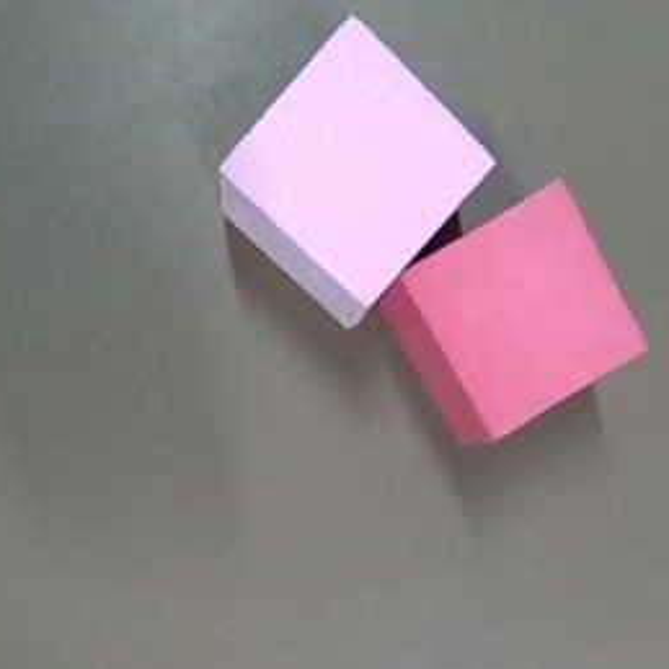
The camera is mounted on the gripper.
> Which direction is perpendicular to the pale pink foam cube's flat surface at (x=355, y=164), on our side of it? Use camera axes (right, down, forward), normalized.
(0.06, -0.11, -0.99)
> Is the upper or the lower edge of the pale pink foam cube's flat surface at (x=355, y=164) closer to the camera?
The lower edge.
